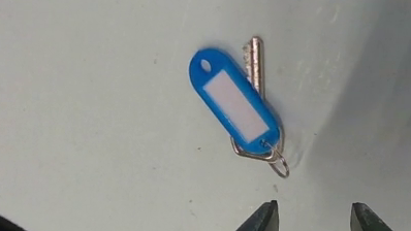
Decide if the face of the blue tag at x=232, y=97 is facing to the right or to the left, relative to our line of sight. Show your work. Normal (right, down, forward): [-0.51, 0.35, -0.79]
Result: To the left.
